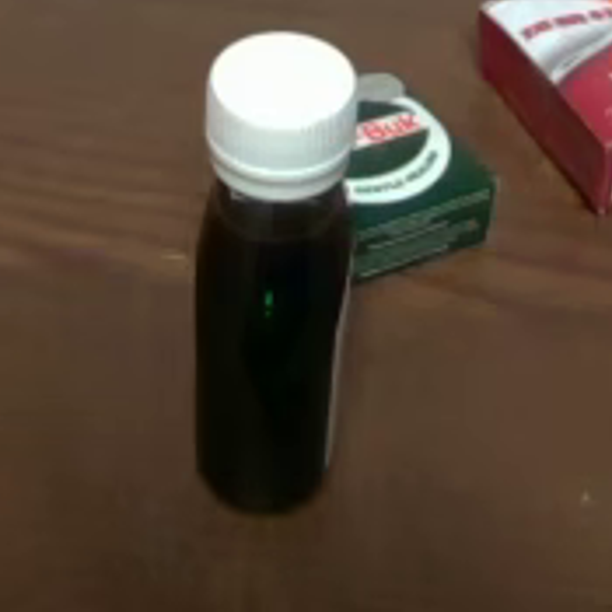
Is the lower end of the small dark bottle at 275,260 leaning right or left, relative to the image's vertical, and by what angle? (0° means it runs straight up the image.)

Left by 3 deg

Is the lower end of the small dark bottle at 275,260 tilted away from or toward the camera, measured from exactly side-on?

Away

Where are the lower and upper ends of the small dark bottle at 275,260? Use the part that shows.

262,509 and 287,33

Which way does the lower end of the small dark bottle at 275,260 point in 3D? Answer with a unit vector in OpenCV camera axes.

[-0.05, 0.76, 0.64]

